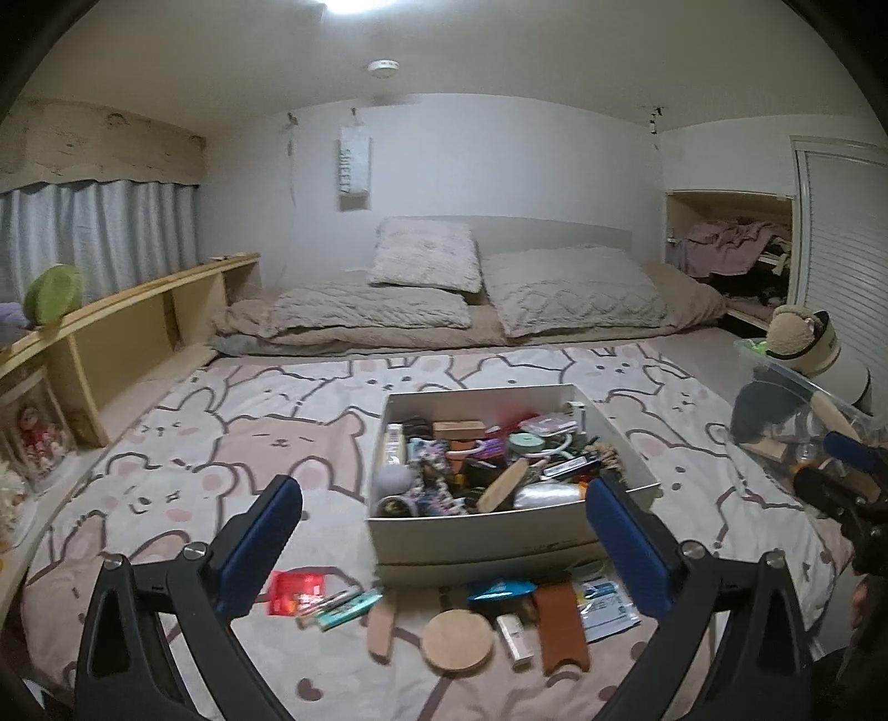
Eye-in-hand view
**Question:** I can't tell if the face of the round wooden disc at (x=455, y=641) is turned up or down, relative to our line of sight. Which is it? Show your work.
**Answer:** Normal (right, down, forward): x=-0.18, y=-0.90, z=-0.40
Result: Up.

